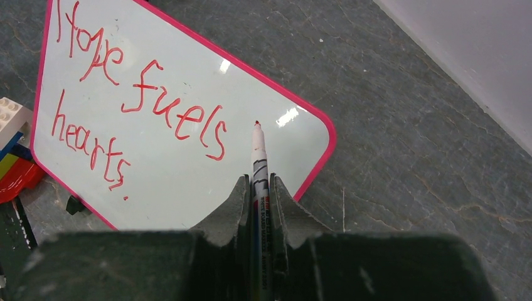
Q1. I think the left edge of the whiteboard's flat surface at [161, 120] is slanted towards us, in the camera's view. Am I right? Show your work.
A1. Normal (right, down, forward): (-0.36, 0.24, -0.90)
Result: No.

